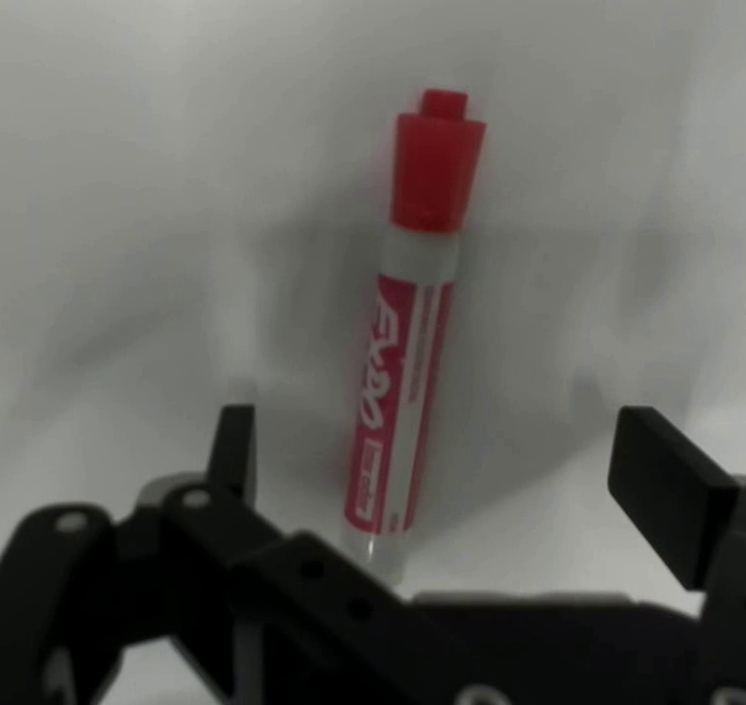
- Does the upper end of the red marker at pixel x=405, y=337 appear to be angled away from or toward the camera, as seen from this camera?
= toward
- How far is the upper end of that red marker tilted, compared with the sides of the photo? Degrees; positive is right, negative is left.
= 9
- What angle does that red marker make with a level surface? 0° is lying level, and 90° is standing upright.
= 0°
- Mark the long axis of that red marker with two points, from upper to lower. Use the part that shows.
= x=442, y=90 and x=369, y=577
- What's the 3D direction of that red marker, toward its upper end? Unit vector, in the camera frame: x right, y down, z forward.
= (0.12, -0.92, -0.36)
